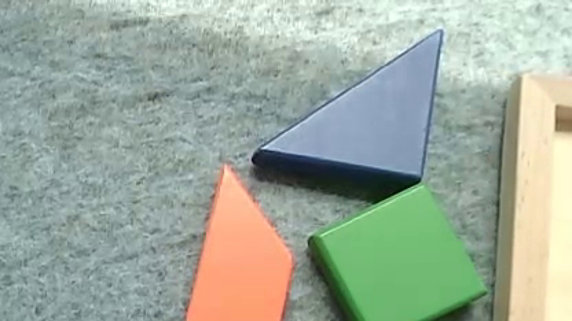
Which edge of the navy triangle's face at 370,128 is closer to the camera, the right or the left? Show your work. Normal (right, down, forward): x=0.16, y=-0.40, z=-0.90
Result: left
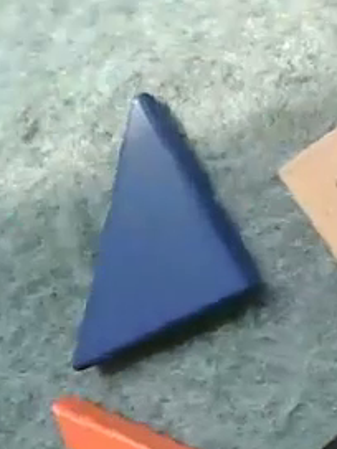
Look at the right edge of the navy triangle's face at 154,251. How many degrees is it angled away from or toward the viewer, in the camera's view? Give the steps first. Normal (right, down, forward): x=-0.44, y=0.08, z=-0.89
Result: 27° toward
